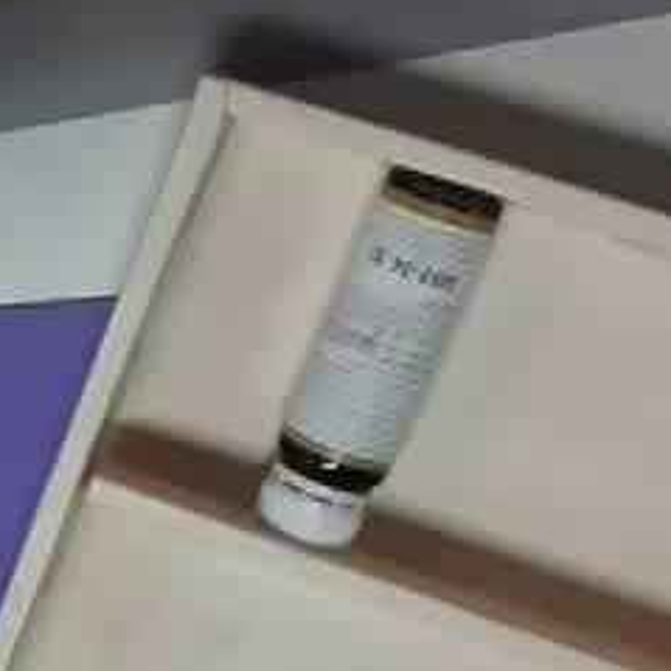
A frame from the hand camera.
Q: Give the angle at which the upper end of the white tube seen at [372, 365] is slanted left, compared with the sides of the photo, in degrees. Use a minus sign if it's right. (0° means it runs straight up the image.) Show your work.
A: Ends: upper [448, 178]; lower [298, 544]
Result: -22
